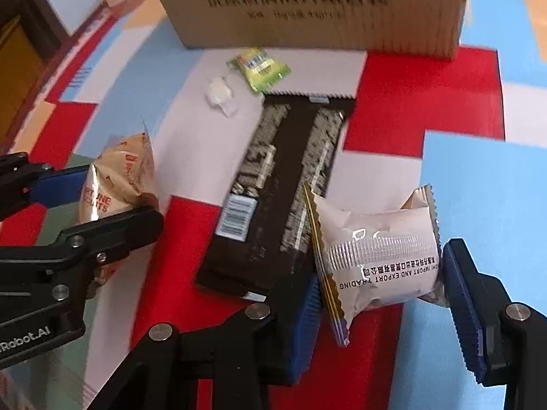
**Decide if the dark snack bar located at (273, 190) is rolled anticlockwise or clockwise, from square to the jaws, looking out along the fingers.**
clockwise

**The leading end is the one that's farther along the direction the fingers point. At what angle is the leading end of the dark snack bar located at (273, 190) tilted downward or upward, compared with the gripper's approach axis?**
45° upward

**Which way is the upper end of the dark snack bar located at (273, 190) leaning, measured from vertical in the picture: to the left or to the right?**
to the right

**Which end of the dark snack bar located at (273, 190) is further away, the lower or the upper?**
the upper end

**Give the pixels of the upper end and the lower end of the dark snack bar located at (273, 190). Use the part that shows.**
(320, 82) and (234, 301)

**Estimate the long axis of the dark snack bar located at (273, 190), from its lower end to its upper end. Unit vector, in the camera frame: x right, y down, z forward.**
x=0.35, y=-0.89, z=0.27

